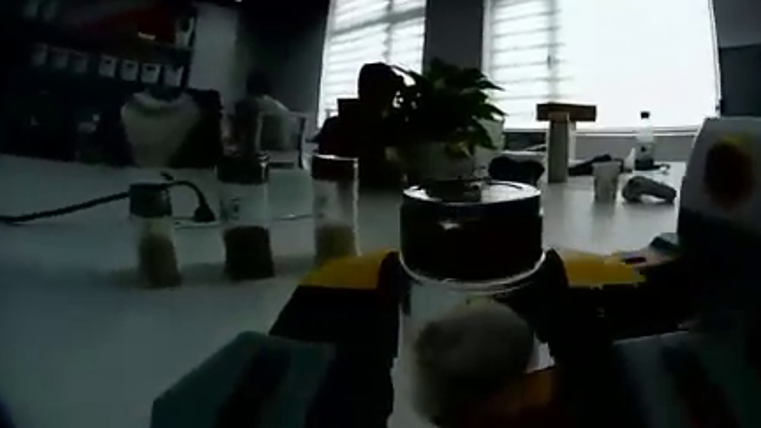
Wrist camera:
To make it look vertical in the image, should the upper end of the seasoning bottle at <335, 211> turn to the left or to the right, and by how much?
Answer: 0 deg
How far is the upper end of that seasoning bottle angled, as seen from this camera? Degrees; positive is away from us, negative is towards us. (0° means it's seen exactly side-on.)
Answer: -14
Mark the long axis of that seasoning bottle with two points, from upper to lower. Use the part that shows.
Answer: <336, 156> and <337, 266>
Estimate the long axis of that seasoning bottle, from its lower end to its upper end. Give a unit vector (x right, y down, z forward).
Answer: x=0.03, y=-0.97, z=-0.25
